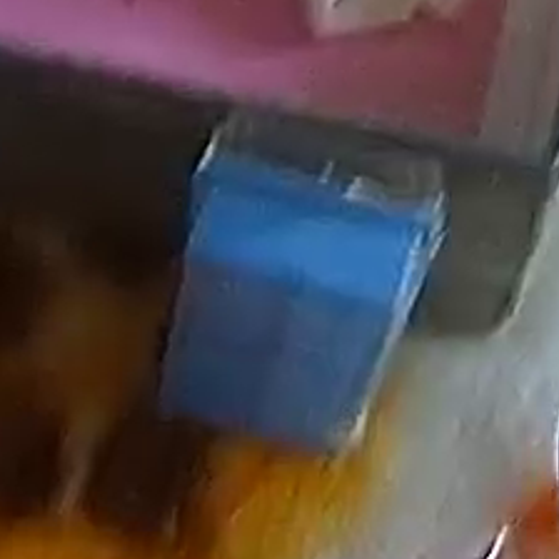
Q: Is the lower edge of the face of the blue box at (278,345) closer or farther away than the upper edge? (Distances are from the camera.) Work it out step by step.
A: Normal (right, down, forward): [-0.25, 0.76, -0.60]
Result: Farther away.
